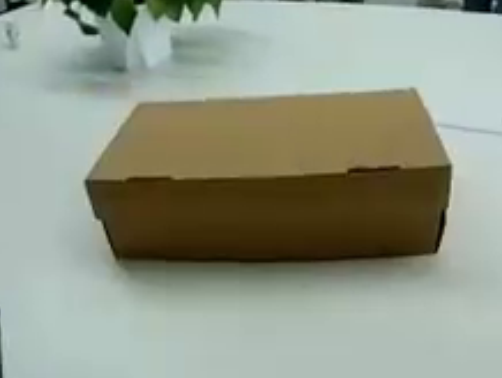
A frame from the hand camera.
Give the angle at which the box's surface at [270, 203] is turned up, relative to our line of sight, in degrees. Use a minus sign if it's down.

-38

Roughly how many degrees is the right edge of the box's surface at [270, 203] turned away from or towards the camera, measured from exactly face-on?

6 deg towards

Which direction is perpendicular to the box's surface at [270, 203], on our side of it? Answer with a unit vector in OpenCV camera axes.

x=-0.12, y=0.58, z=-0.80

